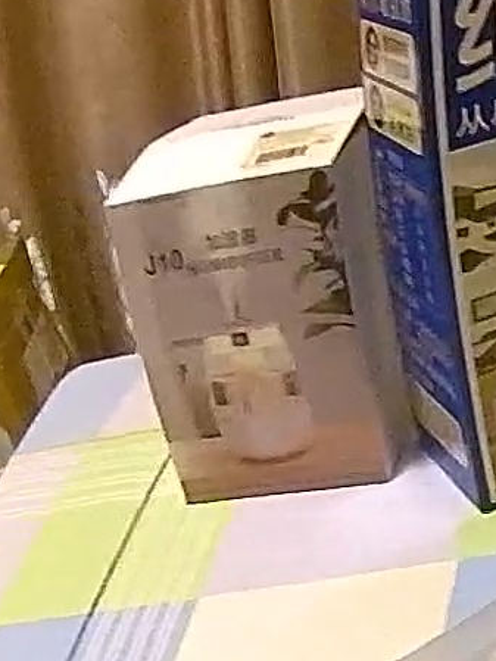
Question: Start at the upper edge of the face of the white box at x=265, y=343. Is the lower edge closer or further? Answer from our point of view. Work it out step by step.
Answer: Normal (right, down, forward): [-0.30, 0.46, -0.83]
Result: further

